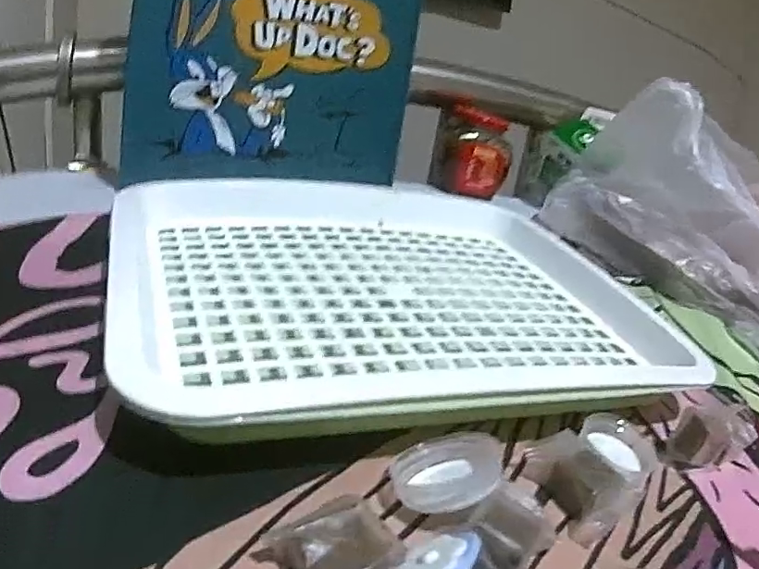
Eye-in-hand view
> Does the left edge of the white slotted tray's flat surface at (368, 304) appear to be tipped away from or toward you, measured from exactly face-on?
toward
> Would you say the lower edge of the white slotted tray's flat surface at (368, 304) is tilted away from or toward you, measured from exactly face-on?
toward
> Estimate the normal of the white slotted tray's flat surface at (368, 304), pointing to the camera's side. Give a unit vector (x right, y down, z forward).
[0.20, -0.89, -0.40]
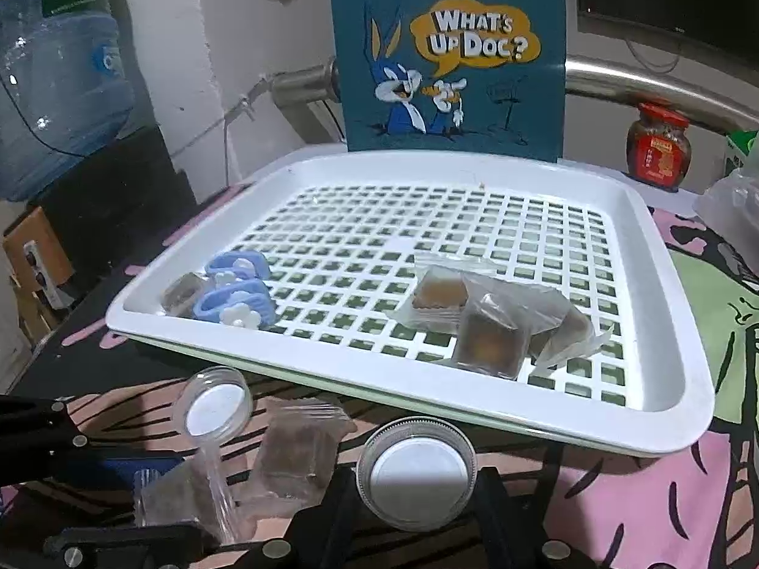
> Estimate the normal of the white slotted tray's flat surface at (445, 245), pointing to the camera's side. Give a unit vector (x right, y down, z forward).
[-0.13, -0.81, -0.56]
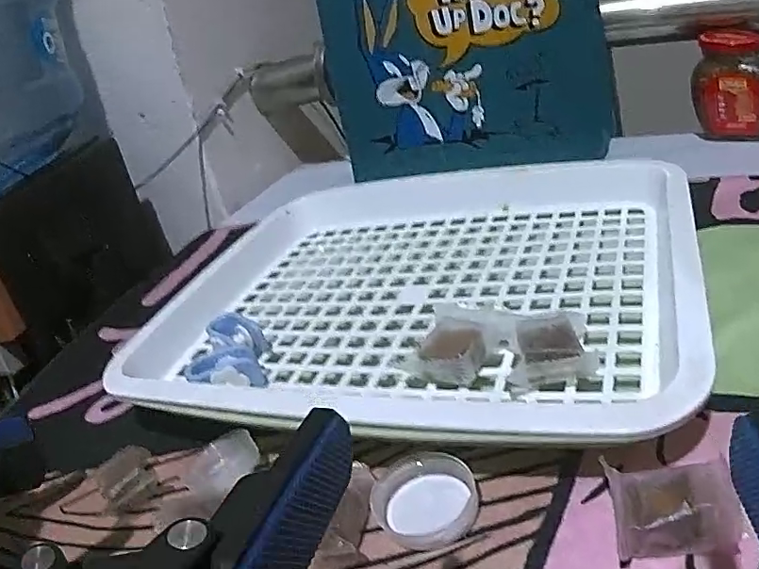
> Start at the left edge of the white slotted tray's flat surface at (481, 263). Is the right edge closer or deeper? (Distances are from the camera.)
closer
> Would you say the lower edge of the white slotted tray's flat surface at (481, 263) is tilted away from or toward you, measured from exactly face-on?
toward
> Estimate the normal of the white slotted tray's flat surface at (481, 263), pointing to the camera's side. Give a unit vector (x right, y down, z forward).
[-0.28, -0.85, -0.45]
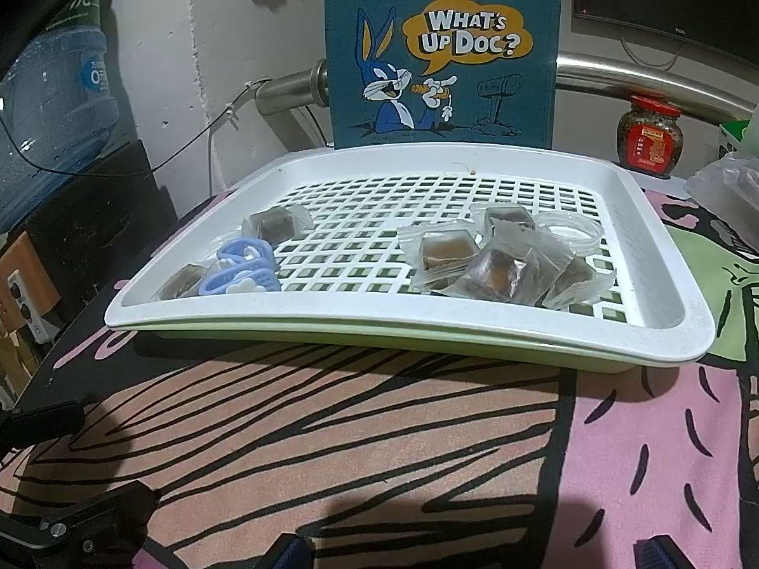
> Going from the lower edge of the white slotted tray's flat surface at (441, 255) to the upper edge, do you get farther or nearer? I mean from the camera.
farther
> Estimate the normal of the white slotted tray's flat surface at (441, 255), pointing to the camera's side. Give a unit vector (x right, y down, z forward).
[-0.11, -0.90, -0.43]
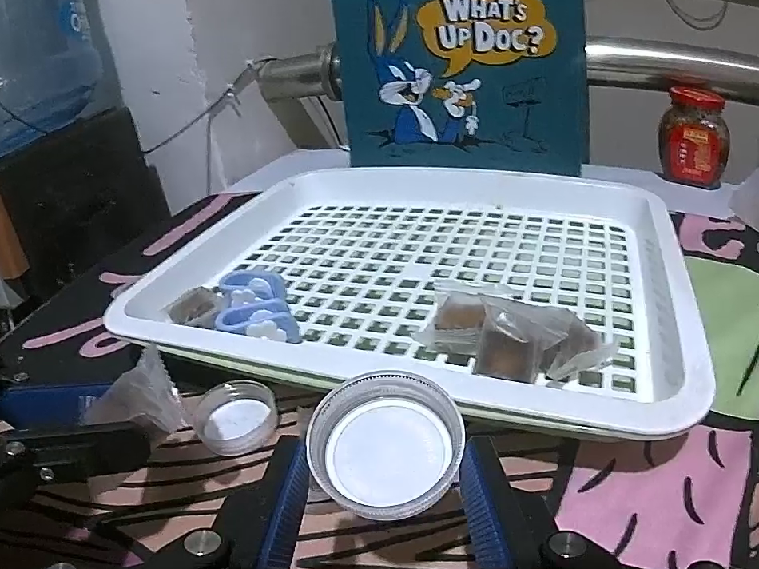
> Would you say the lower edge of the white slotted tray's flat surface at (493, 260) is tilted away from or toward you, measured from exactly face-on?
toward
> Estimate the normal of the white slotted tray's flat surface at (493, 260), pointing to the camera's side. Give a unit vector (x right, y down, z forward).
[-0.12, -0.86, -0.50]
